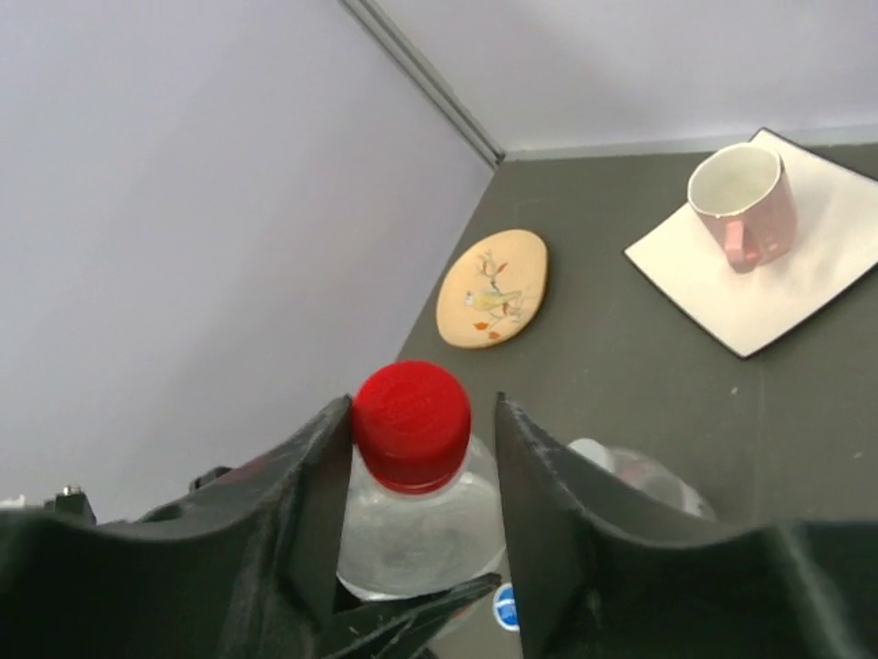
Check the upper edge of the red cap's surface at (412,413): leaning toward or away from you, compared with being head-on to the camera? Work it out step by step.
Normal (right, down, forward): (-0.02, -0.58, -0.81)
Result: away from me
